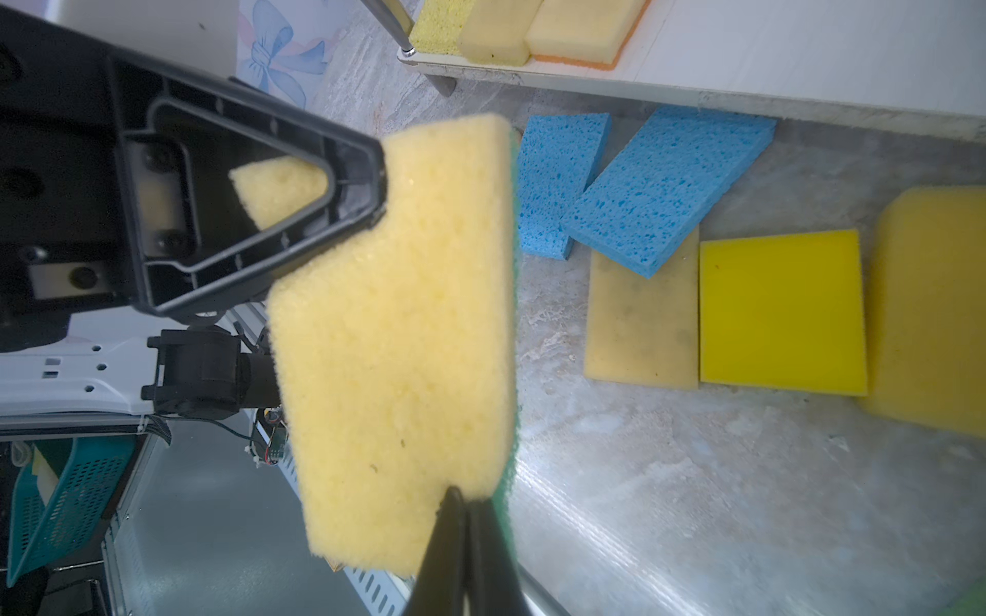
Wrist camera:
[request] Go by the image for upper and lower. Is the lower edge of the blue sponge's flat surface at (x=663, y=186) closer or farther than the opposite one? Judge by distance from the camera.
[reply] Closer
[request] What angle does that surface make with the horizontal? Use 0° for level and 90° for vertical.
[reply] 15°
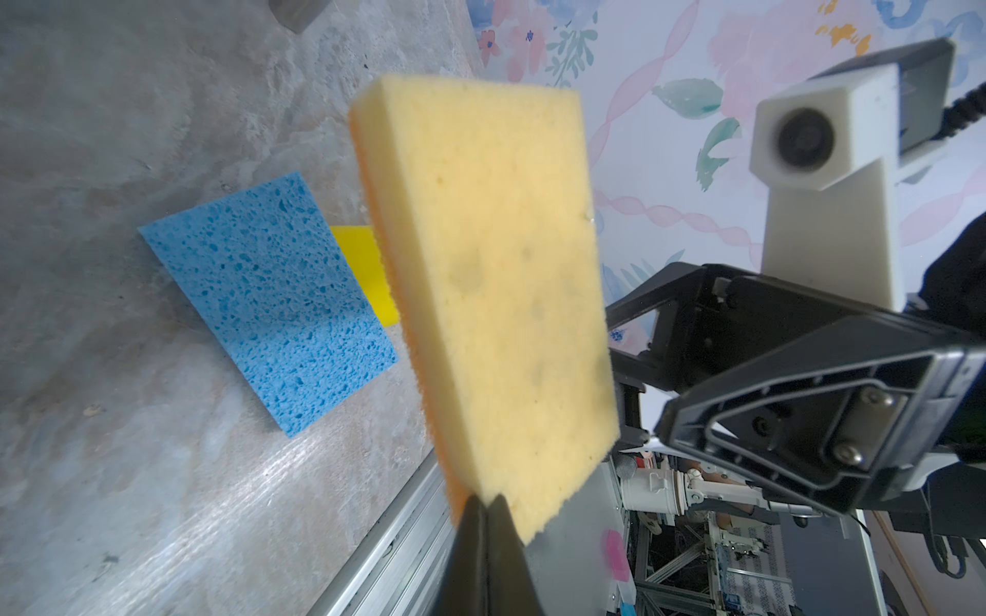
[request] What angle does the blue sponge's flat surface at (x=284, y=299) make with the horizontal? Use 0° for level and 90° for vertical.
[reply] 24°
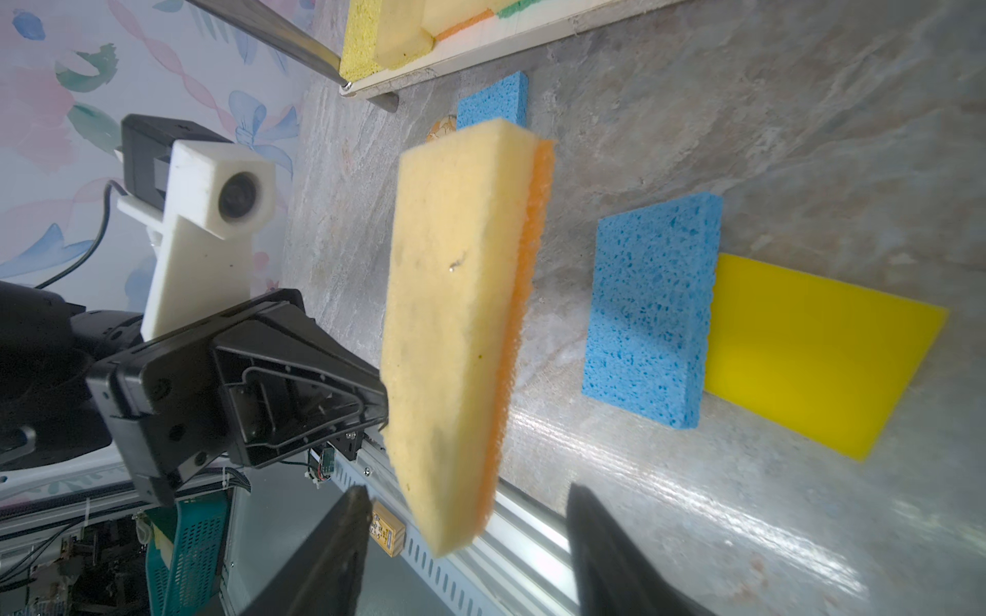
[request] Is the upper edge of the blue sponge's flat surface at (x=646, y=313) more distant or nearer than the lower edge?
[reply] More distant
